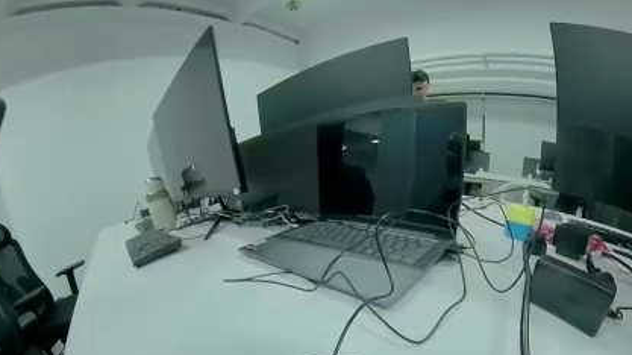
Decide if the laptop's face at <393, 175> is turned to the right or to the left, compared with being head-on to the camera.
Left.

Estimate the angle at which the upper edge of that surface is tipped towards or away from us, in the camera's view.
0 degrees.

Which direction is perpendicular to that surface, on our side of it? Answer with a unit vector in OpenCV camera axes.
(-0.73, 0.05, -0.69)

